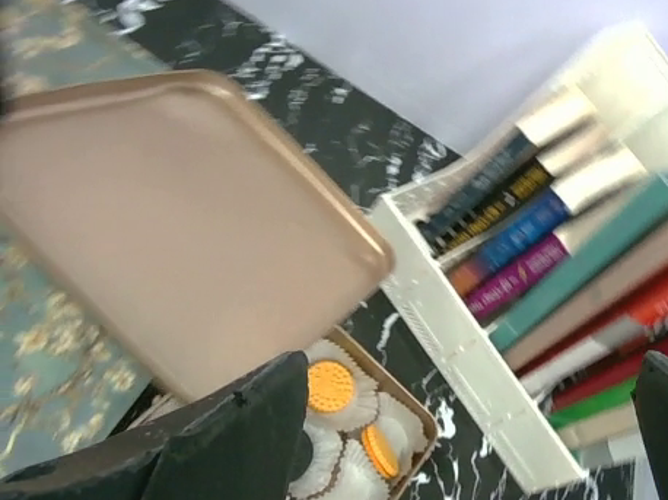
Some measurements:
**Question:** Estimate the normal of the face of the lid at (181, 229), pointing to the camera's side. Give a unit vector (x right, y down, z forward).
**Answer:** x=0.48, y=-0.58, z=-0.66

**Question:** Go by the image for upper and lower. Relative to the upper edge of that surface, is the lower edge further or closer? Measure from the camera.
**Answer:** closer

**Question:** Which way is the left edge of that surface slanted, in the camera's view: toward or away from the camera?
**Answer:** toward

